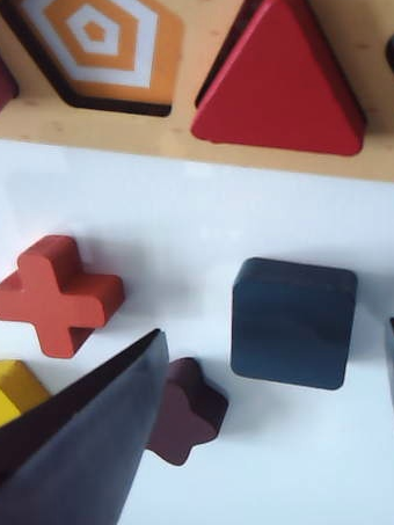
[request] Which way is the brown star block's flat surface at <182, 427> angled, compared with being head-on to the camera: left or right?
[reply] Left.
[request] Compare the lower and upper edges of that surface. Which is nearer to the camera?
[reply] Upper.
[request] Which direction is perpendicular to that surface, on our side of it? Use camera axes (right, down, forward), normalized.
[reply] [-0.26, 0.46, -0.85]
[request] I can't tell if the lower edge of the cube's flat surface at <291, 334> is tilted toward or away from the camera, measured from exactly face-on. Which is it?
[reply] Away.
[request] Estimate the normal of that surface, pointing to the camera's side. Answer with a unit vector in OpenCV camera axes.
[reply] [-0.27, 0.45, -0.85]
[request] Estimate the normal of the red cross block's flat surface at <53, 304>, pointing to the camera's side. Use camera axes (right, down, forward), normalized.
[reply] [-0.28, 0.46, -0.84]
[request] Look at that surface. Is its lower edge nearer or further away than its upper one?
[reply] Further away.
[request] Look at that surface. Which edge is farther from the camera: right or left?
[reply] Left.
